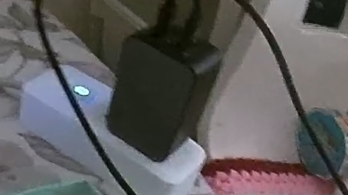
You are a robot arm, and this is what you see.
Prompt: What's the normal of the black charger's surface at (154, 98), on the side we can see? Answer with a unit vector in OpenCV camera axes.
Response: [-0.43, 0.38, -0.82]

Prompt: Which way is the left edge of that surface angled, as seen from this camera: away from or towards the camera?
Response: away

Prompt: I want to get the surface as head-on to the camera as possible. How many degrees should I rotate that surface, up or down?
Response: turn it up by 26°

